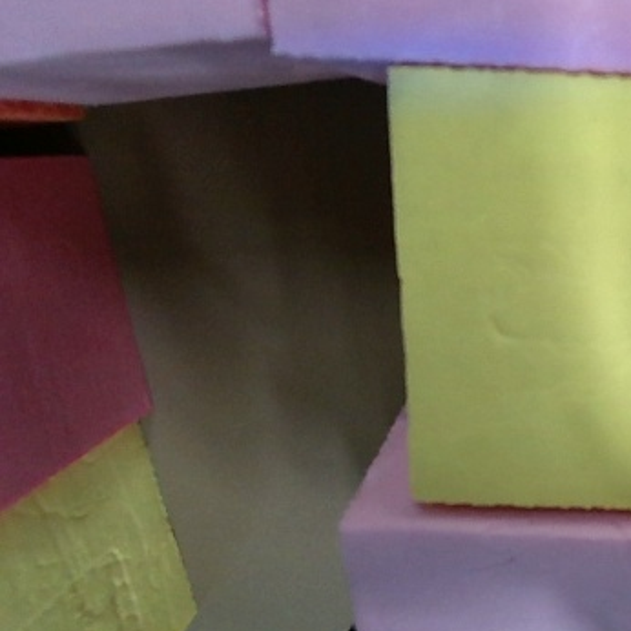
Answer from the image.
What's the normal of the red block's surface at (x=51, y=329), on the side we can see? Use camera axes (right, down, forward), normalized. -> [0.94, -0.08, -0.33]
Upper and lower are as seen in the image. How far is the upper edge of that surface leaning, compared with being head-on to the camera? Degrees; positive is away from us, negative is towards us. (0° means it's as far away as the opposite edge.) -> 8
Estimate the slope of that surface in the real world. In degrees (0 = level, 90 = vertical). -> 88 deg
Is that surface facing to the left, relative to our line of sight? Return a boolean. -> false
